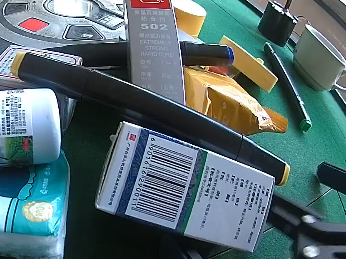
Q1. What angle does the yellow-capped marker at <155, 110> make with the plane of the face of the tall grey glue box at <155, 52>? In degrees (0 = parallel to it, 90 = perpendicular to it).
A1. 8 degrees.

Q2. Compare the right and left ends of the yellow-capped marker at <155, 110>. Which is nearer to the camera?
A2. Left.

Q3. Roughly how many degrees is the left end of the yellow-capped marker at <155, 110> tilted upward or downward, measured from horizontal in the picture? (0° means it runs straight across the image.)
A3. Up by 23 degrees.

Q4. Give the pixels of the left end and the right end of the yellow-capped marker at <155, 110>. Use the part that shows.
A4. <13, 61> and <287, 176>

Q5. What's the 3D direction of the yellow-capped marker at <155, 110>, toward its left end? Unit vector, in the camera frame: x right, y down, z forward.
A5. [-0.90, -0.36, -0.25]

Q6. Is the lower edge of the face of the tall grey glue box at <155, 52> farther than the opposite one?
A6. No.

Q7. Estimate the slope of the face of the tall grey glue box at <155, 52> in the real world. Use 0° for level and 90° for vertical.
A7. 30 degrees.

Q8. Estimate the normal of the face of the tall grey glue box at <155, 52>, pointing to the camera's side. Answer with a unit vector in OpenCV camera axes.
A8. [0.19, -0.21, -0.96]

